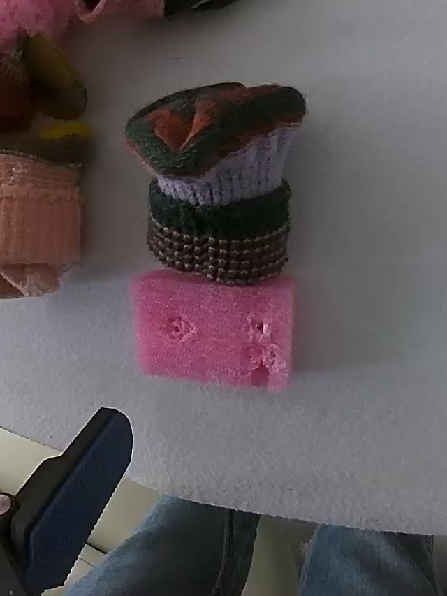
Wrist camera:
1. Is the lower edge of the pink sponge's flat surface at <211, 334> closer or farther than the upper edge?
Farther
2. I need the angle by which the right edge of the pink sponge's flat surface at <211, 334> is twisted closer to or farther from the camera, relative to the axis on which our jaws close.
Closer by 4°
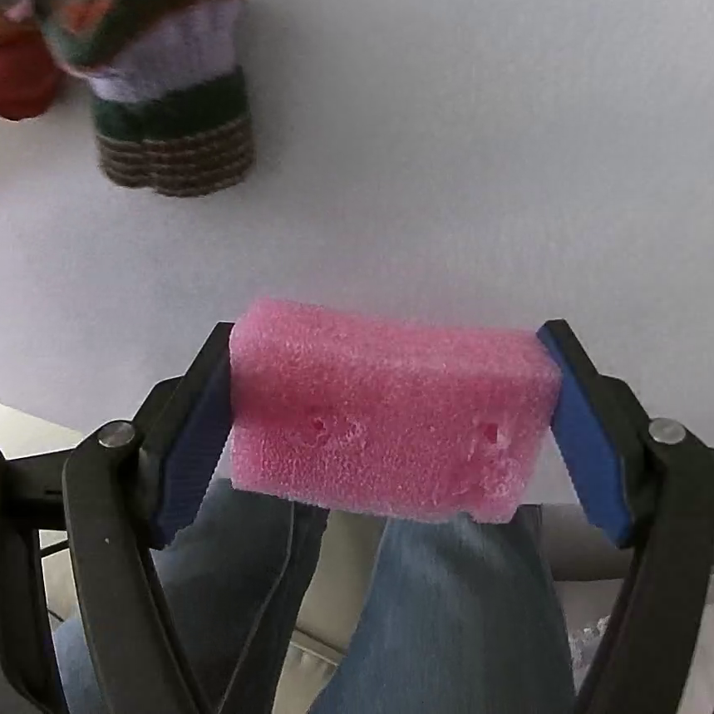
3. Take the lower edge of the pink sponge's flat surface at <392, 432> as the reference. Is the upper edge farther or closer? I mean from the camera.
Closer
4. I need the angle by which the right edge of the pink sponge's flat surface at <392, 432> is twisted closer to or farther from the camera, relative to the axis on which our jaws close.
Closer by 2°
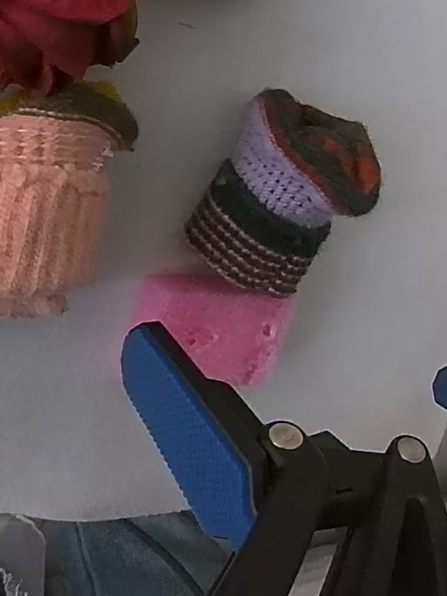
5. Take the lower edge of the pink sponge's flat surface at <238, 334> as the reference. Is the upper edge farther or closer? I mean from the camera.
Closer
